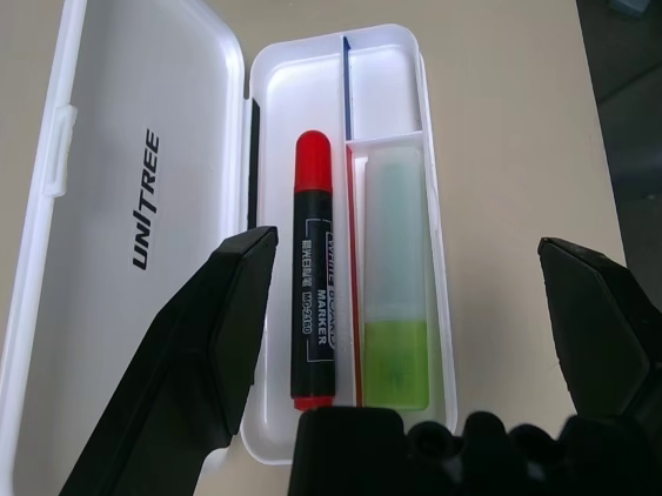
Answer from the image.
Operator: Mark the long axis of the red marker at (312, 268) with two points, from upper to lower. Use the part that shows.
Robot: (312, 132) and (313, 410)
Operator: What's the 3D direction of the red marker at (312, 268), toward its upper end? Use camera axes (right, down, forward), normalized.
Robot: x=-0.02, y=-0.96, z=0.28
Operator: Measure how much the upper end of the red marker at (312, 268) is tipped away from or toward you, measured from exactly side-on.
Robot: away by 15 degrees
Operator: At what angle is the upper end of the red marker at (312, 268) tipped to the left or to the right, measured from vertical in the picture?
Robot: 0 degrees
